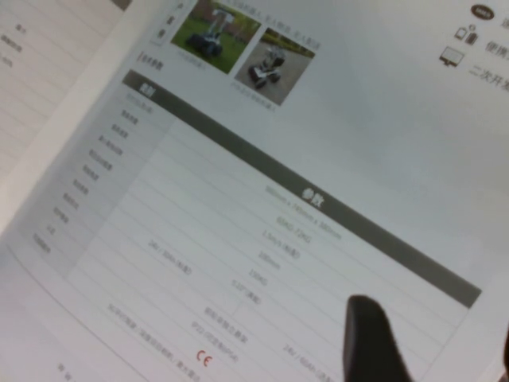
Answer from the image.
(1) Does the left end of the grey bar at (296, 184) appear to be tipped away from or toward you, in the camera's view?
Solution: Away from me
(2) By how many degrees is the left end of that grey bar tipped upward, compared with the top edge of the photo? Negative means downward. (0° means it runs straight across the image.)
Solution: 33
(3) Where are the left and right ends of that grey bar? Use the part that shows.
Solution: (127, 73) and (475, 300)
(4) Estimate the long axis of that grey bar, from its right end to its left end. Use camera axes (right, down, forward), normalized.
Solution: [-0.78, -0.53, 0.34]
